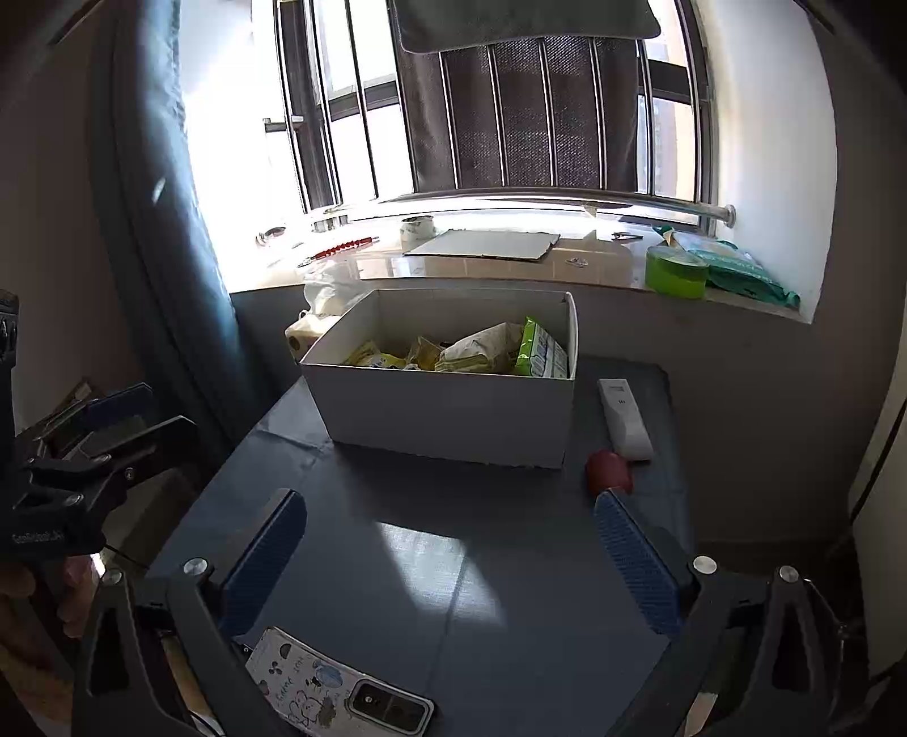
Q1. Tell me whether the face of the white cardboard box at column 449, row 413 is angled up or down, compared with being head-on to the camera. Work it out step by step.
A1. Normal (right, down, forward): (-0.24, 0.57, -0.79)
Result: Down

